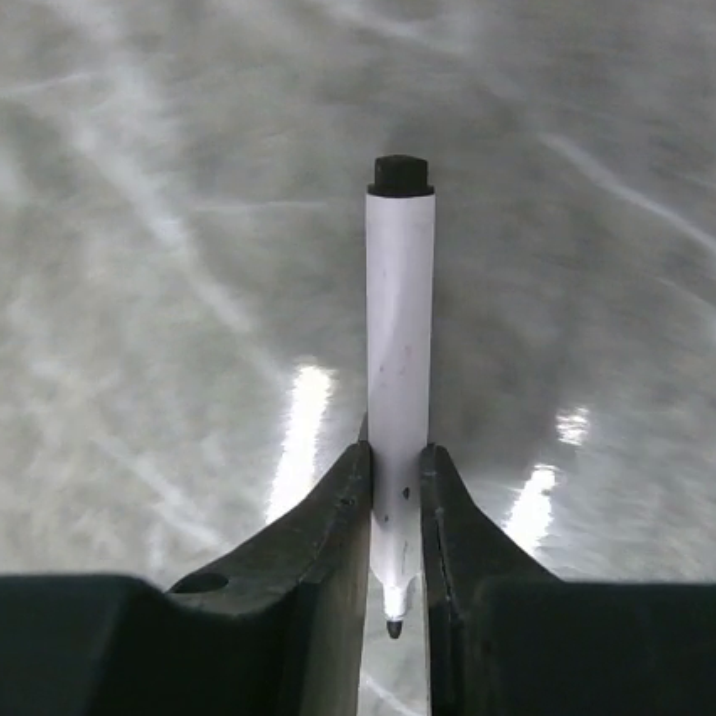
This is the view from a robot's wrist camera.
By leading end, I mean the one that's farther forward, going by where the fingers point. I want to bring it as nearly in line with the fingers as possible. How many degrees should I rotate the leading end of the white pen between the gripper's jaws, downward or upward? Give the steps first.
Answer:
Ends: upper [403, 156]; lower [393, 637]
Axis, lower to upper (right, down, forward): x=0.00, y=-0.93, z=-0.37
Fingers: x=0.07, y=-0.74, z=0.66
Result: turn it down by 64 degrees
